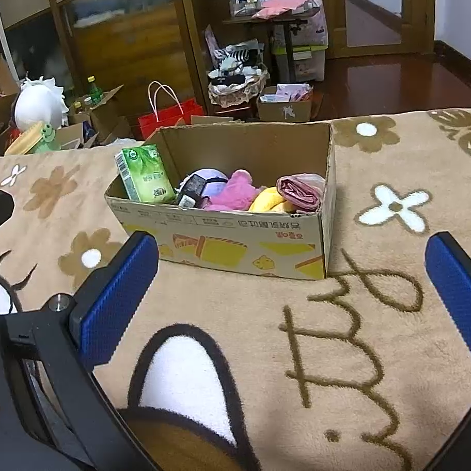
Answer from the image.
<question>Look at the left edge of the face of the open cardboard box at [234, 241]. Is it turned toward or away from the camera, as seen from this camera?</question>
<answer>away from the camera</answer>
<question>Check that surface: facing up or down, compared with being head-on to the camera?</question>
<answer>down</answer>
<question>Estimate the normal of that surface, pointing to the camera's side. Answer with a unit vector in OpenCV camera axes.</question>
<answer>(-0.28, 0.79, -0.55)</answer>
